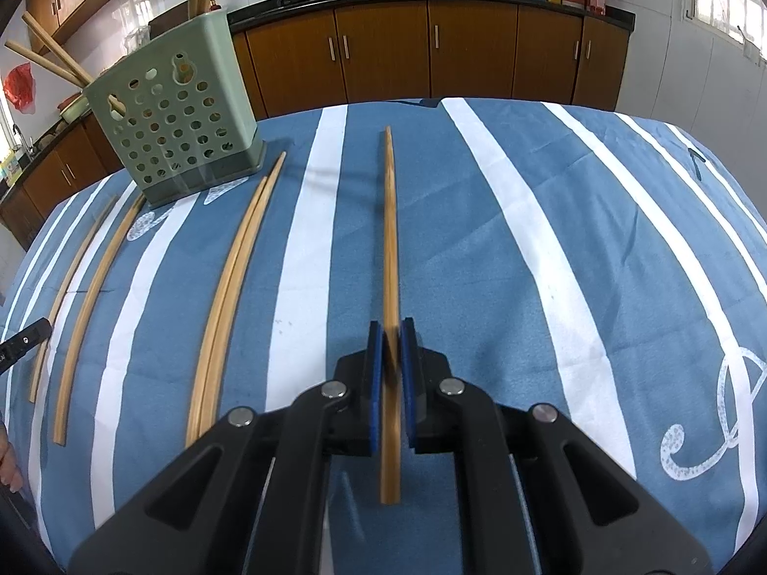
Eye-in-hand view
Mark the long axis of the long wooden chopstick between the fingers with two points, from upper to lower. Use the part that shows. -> [389, 126] and [391, 504]
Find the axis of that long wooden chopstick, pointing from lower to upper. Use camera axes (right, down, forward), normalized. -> x=0.01, y=-0.82, z=0.57
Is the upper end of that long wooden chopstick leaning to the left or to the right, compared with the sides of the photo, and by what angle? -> 0 deg.
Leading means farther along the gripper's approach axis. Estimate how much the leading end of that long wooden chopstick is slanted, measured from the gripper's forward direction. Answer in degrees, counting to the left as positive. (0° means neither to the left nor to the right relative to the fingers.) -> 0
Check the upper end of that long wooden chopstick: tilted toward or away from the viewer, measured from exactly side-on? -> Away.
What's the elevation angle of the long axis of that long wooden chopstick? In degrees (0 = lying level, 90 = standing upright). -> 0 deg.
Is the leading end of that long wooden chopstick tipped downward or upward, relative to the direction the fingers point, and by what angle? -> 35 deg up.
